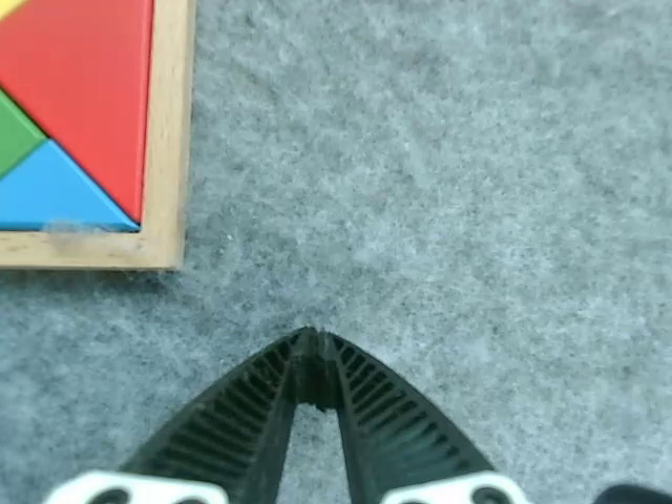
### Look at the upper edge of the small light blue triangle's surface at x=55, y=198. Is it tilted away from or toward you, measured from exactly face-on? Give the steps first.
Normal (right, down, forward): x=0.06, y=-0.11, z=-0.99
Result: Away.

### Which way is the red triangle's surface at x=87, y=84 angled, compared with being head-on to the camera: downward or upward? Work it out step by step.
Normal (right, down, forward): x=0.09, y=-0.13, z=-0.99
Result: Up.

